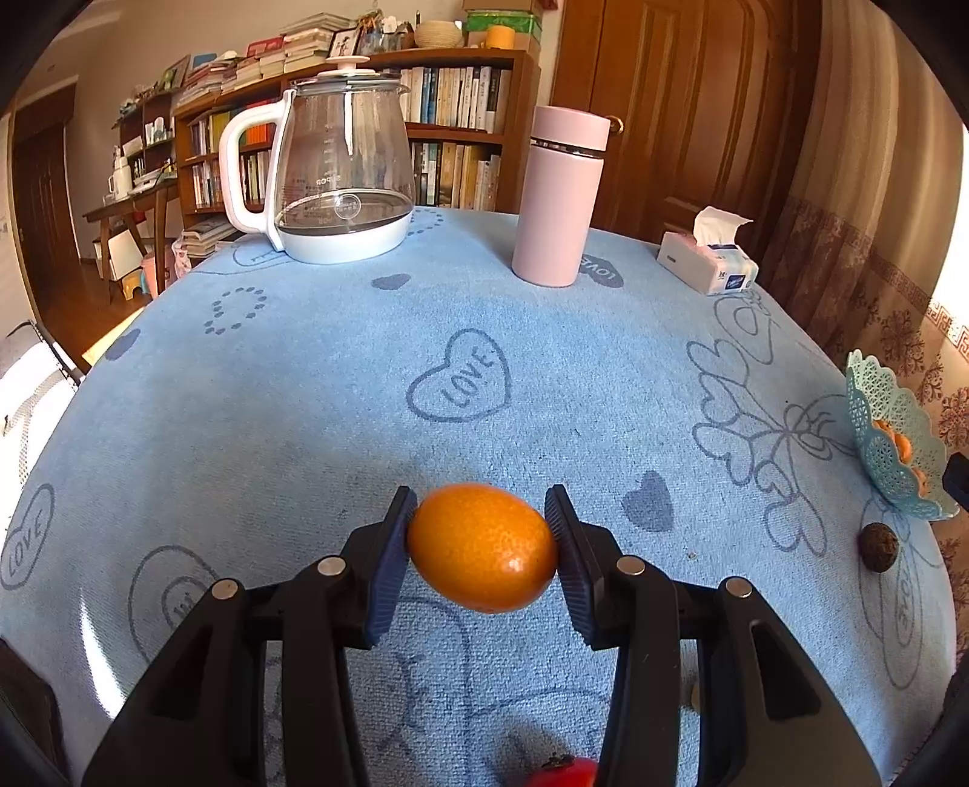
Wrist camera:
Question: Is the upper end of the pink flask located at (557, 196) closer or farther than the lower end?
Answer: Closer

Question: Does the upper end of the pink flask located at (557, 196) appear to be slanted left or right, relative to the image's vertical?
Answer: Right

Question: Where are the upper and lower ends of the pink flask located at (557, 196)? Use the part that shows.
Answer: (576, 110) and (537, 284)

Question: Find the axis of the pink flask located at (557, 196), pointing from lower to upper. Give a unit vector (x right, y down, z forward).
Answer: (0.13, -0.70, -0.70)

